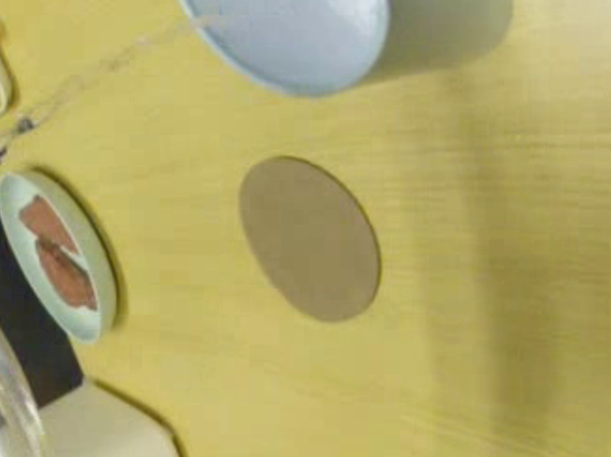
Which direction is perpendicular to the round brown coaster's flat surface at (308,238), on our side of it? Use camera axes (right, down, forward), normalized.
[-0.66, 0.36, -0.66]
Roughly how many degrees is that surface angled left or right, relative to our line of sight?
45° left
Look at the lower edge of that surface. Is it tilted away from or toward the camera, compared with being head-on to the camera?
away
